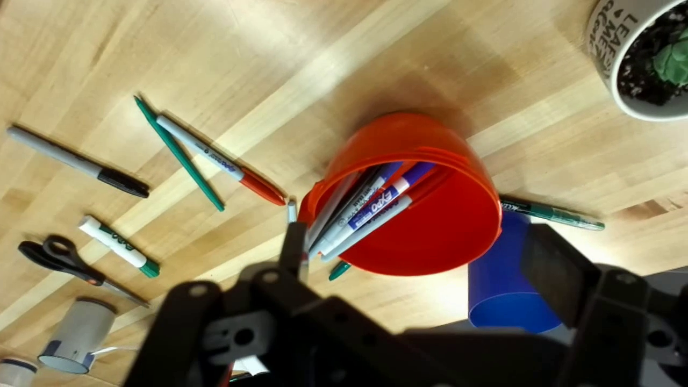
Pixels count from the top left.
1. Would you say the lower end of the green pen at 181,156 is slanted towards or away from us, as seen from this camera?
Away from us
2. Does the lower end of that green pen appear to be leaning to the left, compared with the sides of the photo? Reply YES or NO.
NO
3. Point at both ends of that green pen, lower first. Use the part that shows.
223,210 and 134,96
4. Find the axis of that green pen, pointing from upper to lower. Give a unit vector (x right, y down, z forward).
x=0.30, y=0.68, z=0.67
